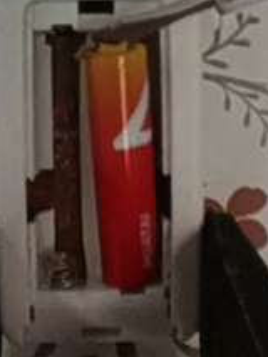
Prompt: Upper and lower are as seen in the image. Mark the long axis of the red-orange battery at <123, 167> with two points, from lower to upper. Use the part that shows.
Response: <130, 291> and <115, 43>

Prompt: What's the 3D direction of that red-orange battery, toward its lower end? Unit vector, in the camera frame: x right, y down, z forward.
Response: x=0.06, y=0.97, z=0.24

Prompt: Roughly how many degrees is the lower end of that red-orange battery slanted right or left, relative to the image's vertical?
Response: 3 deg right

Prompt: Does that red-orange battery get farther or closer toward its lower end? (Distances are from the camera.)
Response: farther

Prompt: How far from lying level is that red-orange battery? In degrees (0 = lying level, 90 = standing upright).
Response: 7 deg

